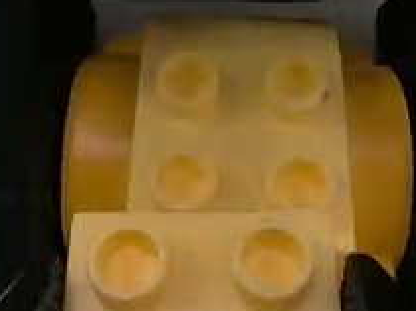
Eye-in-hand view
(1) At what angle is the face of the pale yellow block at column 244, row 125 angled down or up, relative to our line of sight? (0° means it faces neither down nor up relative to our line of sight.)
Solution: 22 degrees up
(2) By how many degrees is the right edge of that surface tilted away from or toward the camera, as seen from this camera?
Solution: 5 degrees away from the camera
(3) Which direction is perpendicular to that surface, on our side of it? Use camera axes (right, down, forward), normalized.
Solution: [0.03, -0.35, -0.94]
